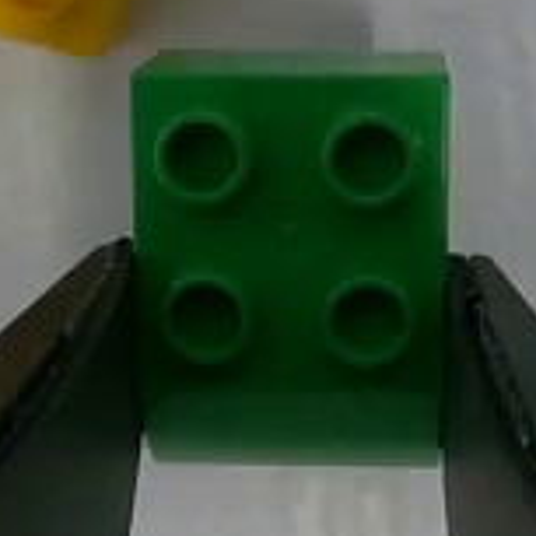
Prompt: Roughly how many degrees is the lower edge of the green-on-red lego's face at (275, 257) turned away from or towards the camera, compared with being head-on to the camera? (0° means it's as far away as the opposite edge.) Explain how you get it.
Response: Normal (right, down, forward): [-0.12, 0.22, -0.97]
Result: Away by 12 degrees

